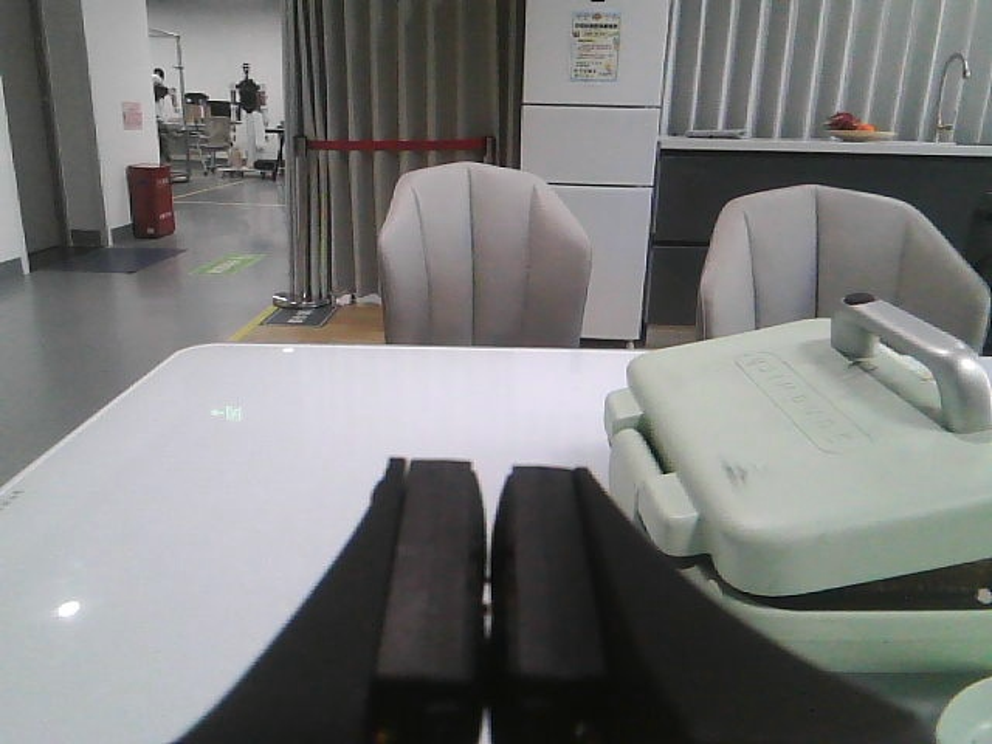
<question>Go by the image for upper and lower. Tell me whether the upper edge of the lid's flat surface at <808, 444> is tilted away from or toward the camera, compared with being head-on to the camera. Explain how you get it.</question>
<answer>Normal (right, down, forward): x=-0.22, y=-0.91, z=-0.36
Result: Away.</answer>
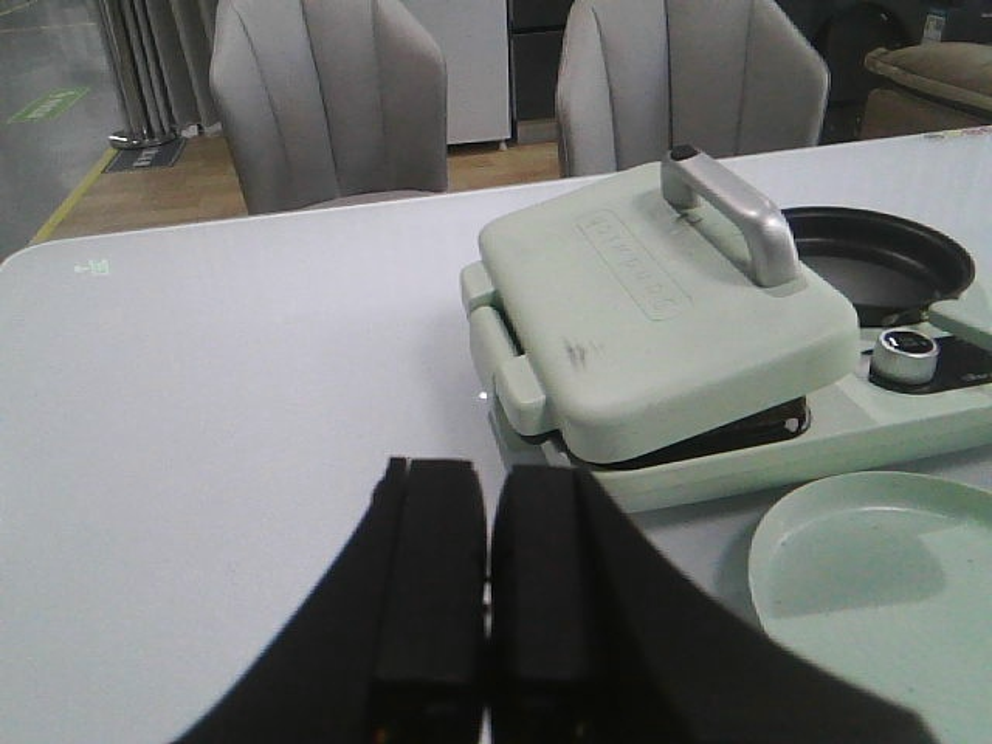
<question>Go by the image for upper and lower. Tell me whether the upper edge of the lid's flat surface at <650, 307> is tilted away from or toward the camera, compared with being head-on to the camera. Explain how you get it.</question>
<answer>Normal (right, down, forward): x=-0.28, y=-0.74, z=-0.61
Result: Away.</answer>
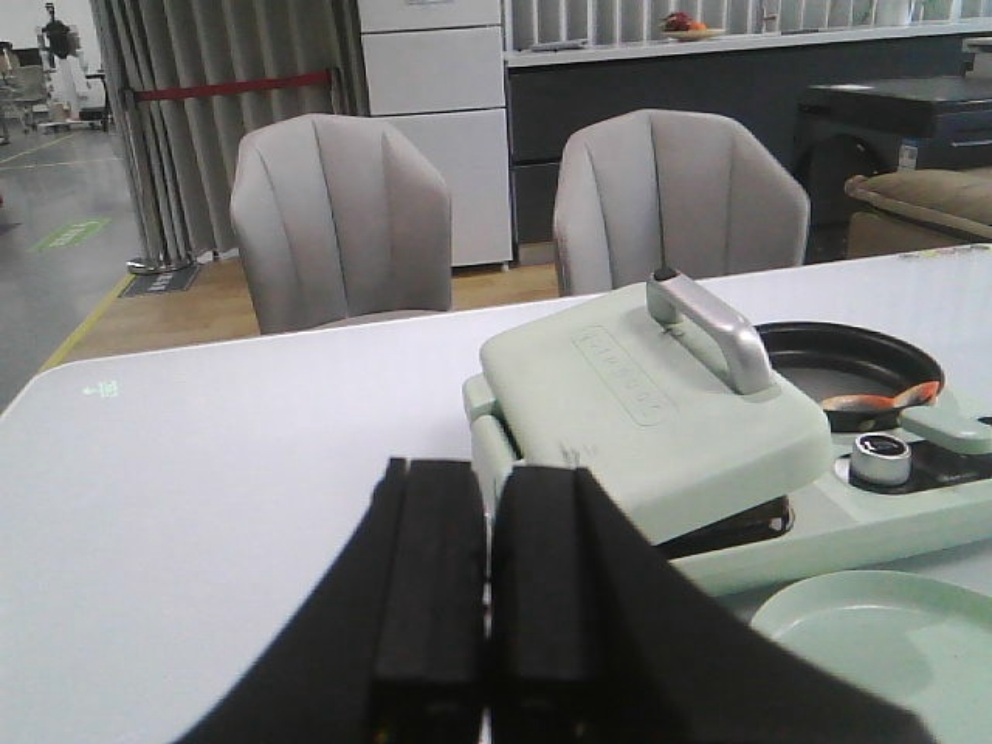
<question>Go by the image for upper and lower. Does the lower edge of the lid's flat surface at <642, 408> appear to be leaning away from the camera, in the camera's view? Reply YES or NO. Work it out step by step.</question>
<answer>Normal (right, down, forward): x=-0.29, y=-0.82, z=-0.49
Result: NO</answer>
